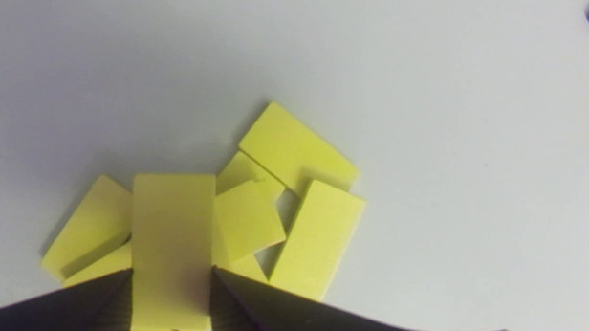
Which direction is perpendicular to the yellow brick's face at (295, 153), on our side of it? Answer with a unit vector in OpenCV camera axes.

[0.19, -0.11, -0.98]

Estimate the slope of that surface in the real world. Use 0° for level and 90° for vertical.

1 degree

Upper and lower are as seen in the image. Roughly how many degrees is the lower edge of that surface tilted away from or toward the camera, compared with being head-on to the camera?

Toward by 8 degrees

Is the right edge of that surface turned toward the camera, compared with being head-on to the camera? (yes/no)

No

